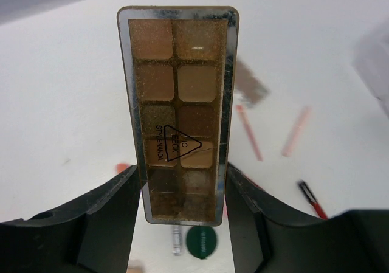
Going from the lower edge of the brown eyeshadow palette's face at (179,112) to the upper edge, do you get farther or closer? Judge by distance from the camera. Closer
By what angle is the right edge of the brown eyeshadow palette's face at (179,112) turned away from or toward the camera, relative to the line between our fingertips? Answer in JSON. {"direction": "toward", "degrees": 2}
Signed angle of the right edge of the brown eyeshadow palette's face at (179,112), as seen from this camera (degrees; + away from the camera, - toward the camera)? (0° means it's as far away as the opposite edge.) -5
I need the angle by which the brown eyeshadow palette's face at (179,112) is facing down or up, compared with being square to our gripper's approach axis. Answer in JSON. {"direction": "up", "degrees": 21}
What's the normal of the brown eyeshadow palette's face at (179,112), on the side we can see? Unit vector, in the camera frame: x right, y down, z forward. (-0.03, 0.45, -0.89)
